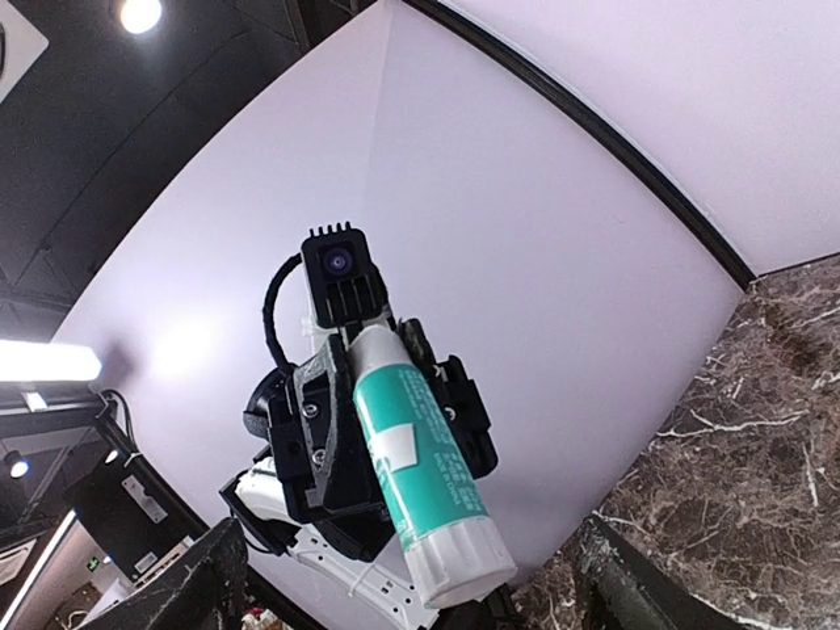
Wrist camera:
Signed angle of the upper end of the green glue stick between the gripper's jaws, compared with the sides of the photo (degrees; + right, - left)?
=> -22
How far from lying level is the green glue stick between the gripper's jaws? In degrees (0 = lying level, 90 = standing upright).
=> 45°
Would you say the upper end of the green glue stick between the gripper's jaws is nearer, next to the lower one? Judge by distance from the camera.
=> No
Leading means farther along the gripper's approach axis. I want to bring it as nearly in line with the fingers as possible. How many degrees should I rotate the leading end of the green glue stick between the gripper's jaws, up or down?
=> Turn it down by 16°
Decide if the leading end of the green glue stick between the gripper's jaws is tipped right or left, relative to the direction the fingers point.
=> Left
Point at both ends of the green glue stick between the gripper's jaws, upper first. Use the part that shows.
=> (x=366, y=327) and (x=474, y=601)
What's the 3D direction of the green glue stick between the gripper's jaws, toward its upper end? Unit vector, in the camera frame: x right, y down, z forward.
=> [-0.33, -0.63, 0.71]
